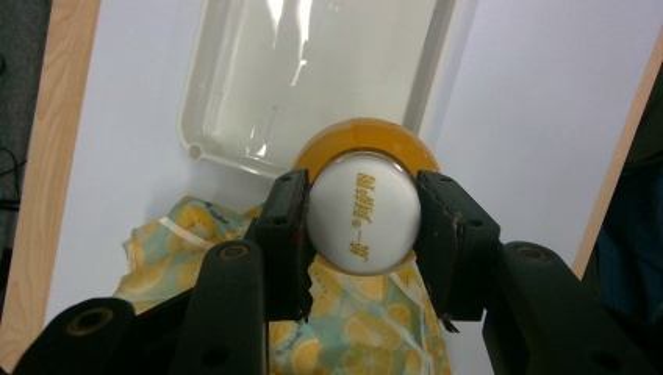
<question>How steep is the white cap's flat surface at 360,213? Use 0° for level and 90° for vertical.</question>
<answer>6 degrees</answer>
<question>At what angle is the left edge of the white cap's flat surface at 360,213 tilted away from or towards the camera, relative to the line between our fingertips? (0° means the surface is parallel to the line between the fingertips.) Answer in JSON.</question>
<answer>{"direction": "away", "degrees": 7}</answer>
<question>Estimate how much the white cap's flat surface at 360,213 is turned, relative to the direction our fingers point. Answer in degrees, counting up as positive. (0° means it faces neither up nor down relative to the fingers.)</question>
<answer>7</answer>
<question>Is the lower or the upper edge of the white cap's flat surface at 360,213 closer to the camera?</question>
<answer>upper</answer>
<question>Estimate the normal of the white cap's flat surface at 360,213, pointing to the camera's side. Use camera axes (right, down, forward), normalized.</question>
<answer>[-0.12, 0.18, -0.98]</answer>
